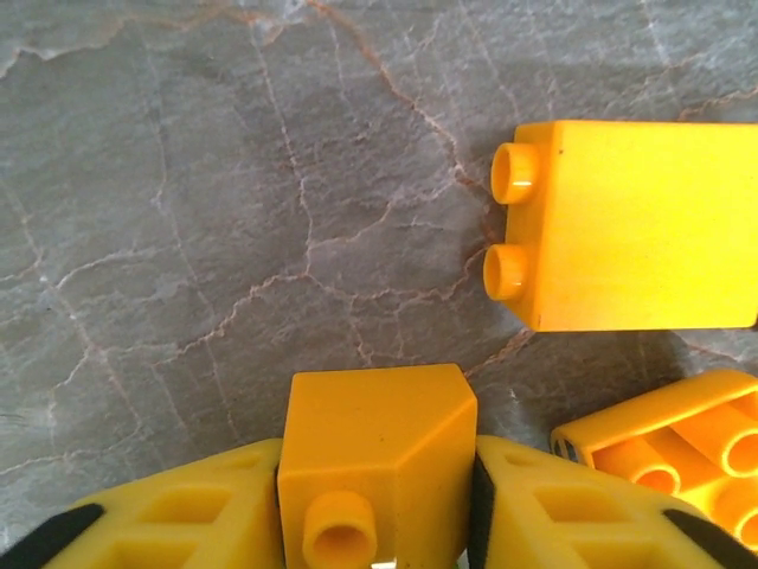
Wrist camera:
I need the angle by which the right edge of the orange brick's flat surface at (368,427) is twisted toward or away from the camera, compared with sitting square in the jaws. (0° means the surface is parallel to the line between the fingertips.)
0 degrees
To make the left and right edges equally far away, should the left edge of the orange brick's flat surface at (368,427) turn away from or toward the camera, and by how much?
Turn it 3 degrees toward the camera
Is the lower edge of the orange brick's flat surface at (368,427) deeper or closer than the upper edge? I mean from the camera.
Closer
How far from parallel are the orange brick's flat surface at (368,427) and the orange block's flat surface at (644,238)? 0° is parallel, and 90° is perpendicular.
84 degrees
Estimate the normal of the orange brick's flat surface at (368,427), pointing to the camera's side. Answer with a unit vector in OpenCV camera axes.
(-0.02, -0.92, -0.38)
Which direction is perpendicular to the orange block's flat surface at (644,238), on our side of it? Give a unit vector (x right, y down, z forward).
(0.09, 0.27, -0.96)
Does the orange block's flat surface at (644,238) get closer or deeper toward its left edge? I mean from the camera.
Closer
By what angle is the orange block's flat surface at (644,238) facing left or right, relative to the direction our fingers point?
5 degrees right
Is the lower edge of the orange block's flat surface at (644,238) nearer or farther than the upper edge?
Farther
